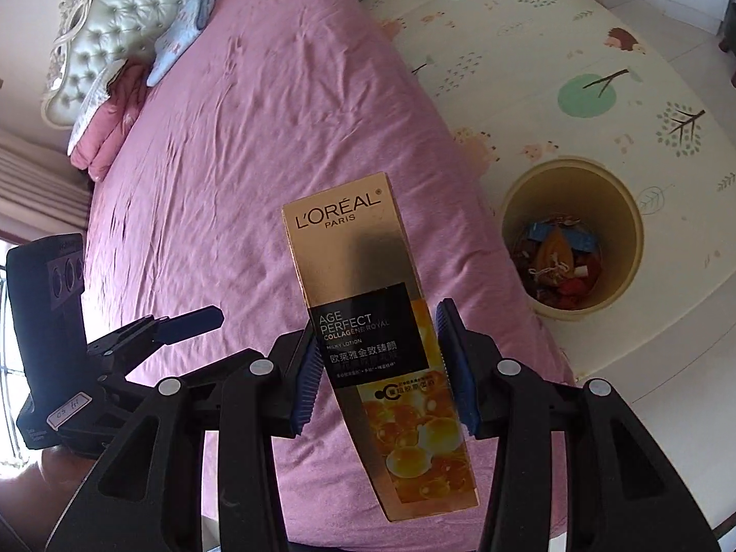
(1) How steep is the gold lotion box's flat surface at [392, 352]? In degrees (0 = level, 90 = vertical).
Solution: 24 degrees
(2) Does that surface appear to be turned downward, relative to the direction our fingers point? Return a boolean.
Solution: false
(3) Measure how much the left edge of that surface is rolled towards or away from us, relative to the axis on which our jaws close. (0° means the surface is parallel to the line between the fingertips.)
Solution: 5 degrees away from us
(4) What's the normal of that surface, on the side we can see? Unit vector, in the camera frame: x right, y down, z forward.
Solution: (-0.14, 0.03, -0.99)
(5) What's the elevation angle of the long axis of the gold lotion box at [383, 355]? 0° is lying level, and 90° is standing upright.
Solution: 14 degrees
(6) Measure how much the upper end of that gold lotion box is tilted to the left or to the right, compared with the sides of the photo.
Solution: 17 degrees to the left
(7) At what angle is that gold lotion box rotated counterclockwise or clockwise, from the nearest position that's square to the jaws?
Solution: 17 degrees counterclockwise
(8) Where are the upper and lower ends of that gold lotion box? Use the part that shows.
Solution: [335, 184] and [436, 518]
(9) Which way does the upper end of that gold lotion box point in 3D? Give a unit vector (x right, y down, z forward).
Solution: (-0.27, -0.96, 0.01)
